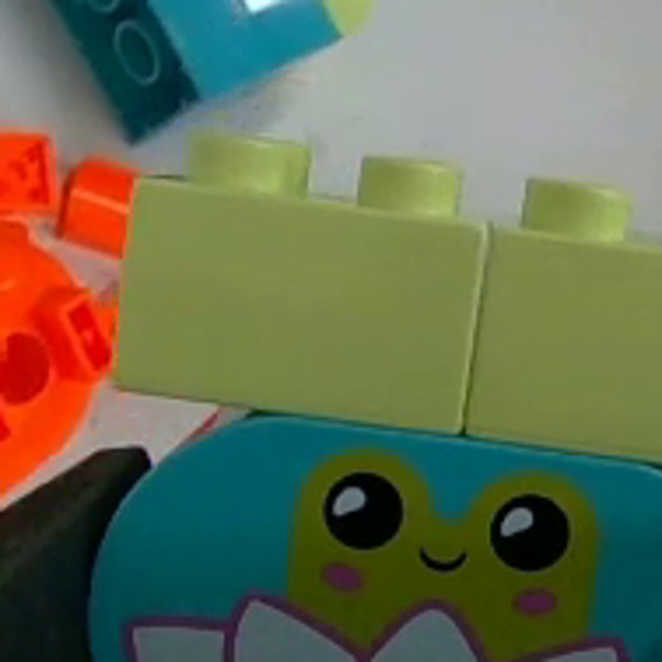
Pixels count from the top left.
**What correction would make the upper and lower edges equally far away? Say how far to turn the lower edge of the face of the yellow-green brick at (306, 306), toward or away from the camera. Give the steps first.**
Normal (right, down, forward): [-0.12, 0.08, -0.99]
Result: Turn it 4° toward the camera.

